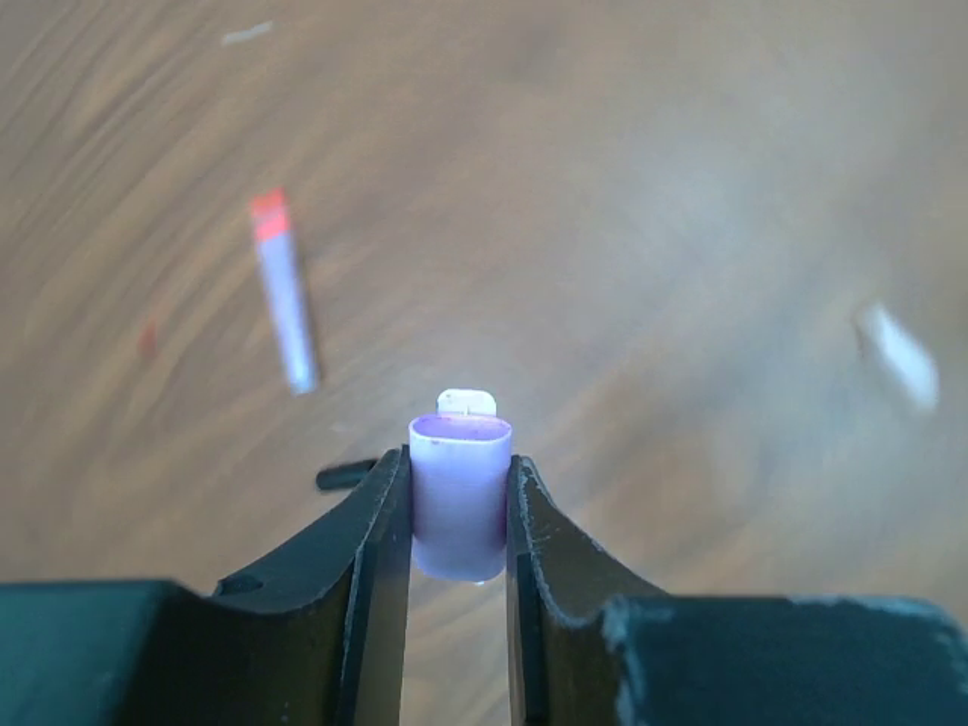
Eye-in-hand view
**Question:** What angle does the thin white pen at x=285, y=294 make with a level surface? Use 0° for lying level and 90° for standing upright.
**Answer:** 2°

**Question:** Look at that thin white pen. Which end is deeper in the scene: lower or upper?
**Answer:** the upper end

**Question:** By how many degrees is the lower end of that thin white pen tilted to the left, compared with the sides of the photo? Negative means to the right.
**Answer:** -12

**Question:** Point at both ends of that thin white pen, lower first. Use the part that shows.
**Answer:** x=306, y=393 and x=263, y=189

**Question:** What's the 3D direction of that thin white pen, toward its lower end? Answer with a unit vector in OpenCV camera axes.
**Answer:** (0.24, 0.96, -0.12)

